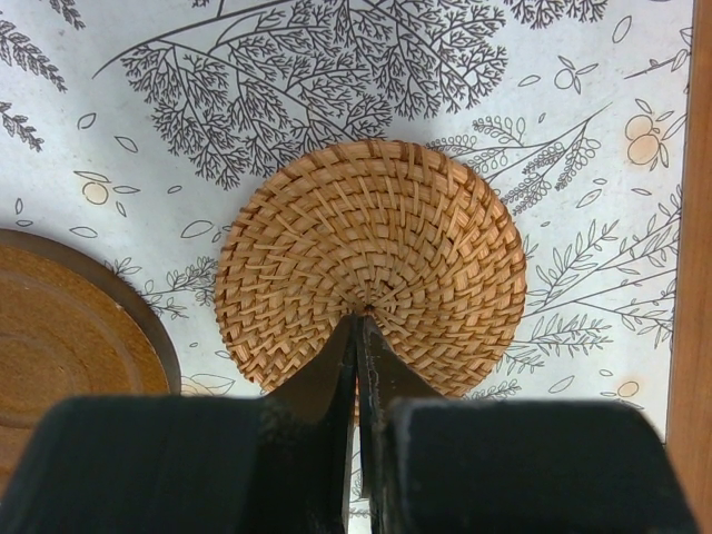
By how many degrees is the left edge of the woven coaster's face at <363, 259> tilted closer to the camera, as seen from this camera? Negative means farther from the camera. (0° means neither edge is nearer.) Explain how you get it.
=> Normal (right, down, forward): [0.04, 0.36, -0.93]
Result: 3
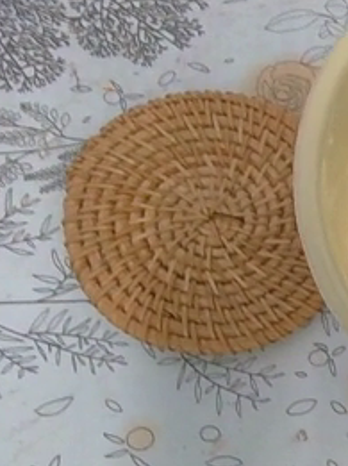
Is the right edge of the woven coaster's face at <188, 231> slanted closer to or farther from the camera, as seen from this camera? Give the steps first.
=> Normal (right, down, forward): [-0.27, -0.35, -0.90]
Result: Closer.
